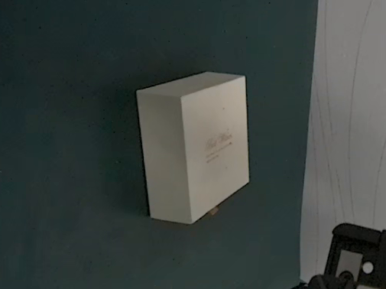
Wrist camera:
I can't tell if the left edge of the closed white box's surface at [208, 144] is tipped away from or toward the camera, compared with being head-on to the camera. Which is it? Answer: toward the camera
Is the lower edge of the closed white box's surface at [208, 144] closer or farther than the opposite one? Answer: farther
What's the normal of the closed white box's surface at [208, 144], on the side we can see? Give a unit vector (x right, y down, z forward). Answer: (0.83, 0.10, -0.54)
